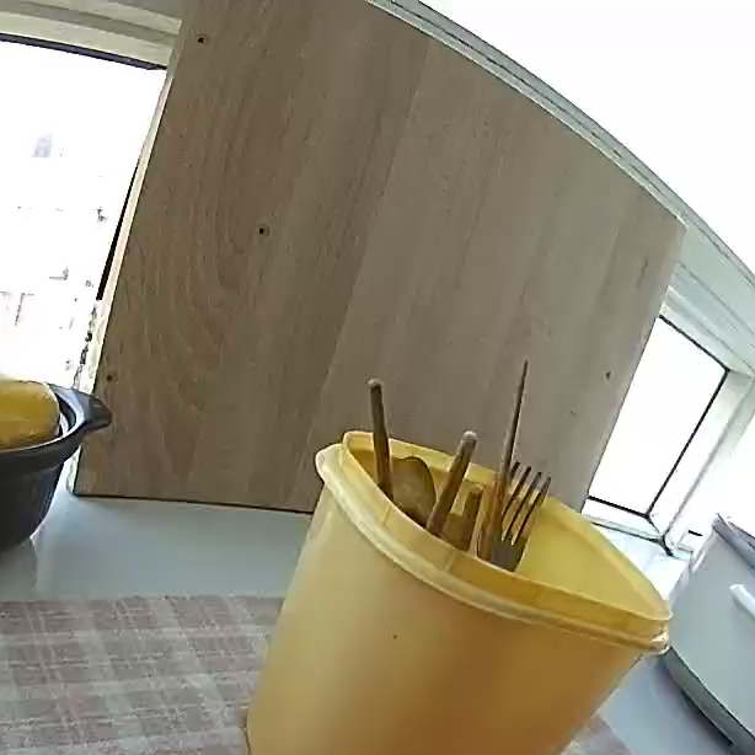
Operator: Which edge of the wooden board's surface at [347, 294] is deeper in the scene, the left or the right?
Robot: right
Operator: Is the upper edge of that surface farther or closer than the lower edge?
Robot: closer
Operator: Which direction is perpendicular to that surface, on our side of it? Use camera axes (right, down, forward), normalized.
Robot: (0.59, 0.25, -0.77)
